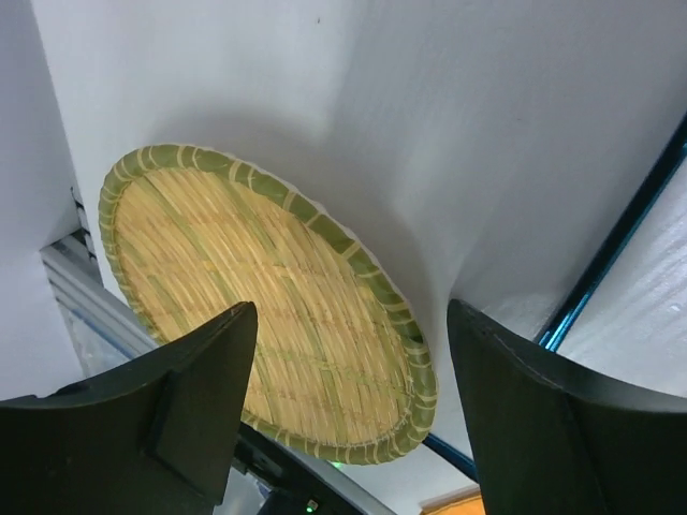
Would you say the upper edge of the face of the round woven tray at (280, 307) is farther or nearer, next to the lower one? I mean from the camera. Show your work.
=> Normal (right, down, forward): (-0.44, 0.52, -0.73)
Result: nearer
